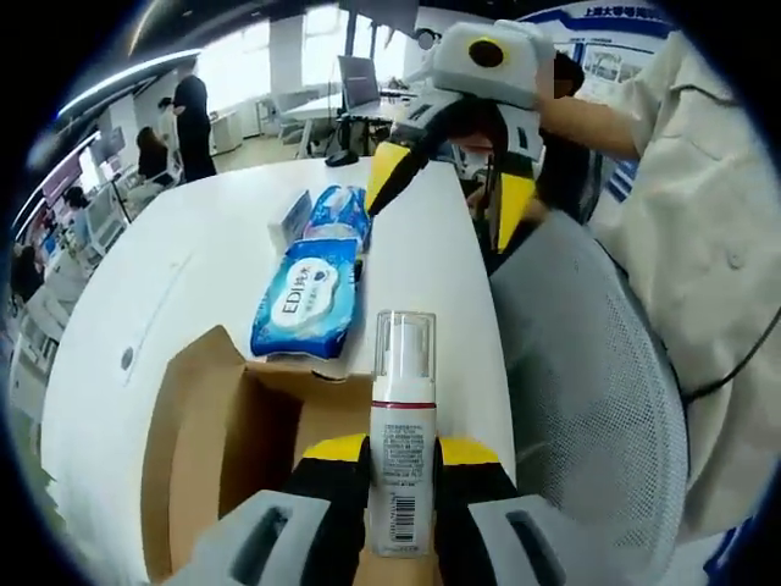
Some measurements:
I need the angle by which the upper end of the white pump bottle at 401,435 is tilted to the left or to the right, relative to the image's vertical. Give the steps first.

Ends: upper 401,310; lower 402,557
Result: 0°

